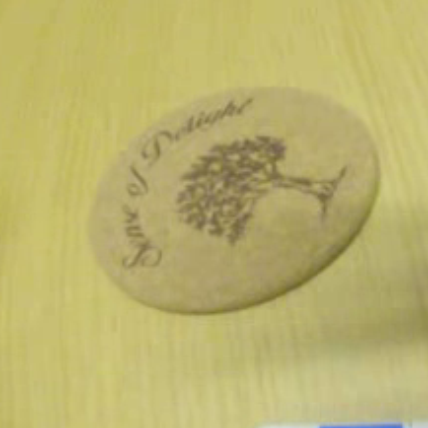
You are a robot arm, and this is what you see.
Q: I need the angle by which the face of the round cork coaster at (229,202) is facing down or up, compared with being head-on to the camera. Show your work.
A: Normal (right, down, forward): (-0.33, -0.55, -0.76)
Result: up by 37 deg
